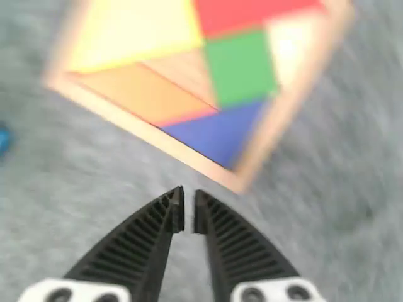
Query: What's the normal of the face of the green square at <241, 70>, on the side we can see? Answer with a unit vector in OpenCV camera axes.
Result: [0.06, 0.21, -0.98]
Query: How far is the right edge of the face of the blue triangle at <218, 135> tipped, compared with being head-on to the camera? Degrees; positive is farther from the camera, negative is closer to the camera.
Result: 6
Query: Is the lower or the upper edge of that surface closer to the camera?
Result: upper
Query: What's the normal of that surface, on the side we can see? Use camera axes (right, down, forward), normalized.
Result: [0.05, 0.26, -0.96]
